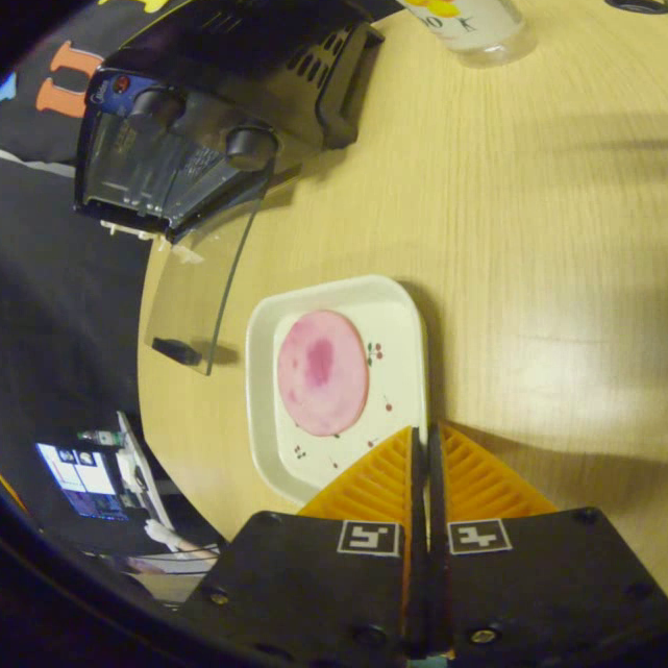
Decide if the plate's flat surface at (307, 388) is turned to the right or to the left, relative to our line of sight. To the left
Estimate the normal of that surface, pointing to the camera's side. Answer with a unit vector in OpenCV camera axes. x=-0.69, y=-0.01, z=-0.72
